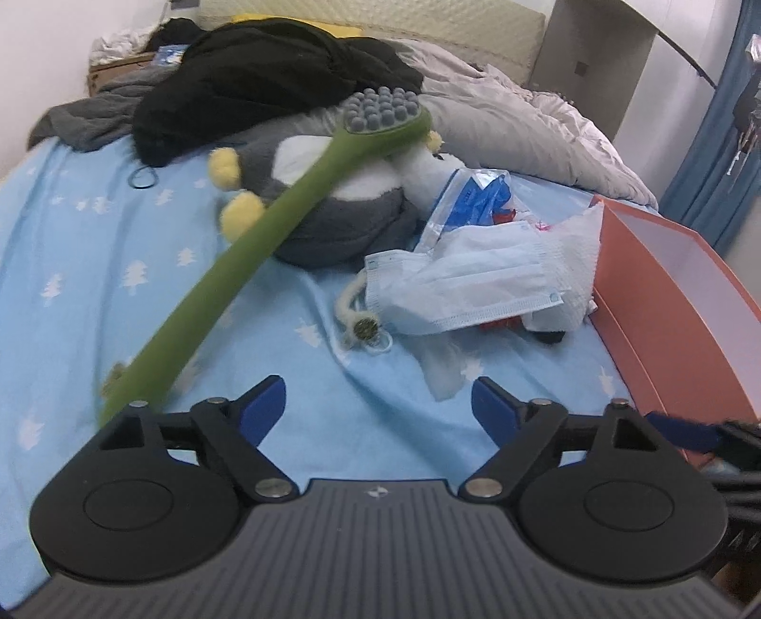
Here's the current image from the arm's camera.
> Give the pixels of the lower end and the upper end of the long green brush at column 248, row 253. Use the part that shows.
column 113, row 435 and column 413, row 93
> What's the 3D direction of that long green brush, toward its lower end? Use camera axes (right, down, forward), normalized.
[-0.49, 0.76, -0.43]
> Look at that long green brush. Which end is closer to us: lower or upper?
Lower
